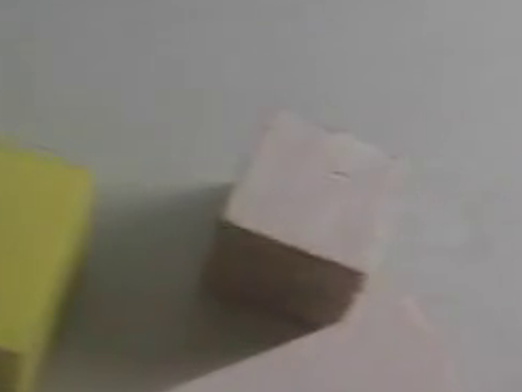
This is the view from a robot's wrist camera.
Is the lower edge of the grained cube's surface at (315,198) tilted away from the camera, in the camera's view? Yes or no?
No.
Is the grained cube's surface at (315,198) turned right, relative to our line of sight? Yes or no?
Yes.
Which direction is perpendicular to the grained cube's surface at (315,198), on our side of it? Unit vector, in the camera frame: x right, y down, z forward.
[0.24, -0.56, -0.79]
